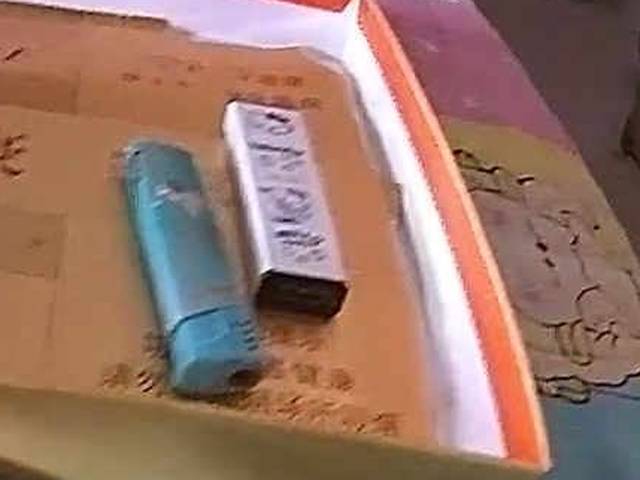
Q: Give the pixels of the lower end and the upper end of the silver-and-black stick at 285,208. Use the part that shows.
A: 310,323 and 253,95
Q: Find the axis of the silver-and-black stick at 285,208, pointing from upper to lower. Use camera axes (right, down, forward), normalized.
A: (0.18, 0.69, -0.70)
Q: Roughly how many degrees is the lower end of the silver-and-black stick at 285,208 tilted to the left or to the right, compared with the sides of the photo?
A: Right by 14 degrees.
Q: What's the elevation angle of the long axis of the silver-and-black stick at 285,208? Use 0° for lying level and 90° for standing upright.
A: 5 degrees.
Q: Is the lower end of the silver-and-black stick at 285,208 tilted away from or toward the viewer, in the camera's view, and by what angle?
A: Toward by 48 degrees.
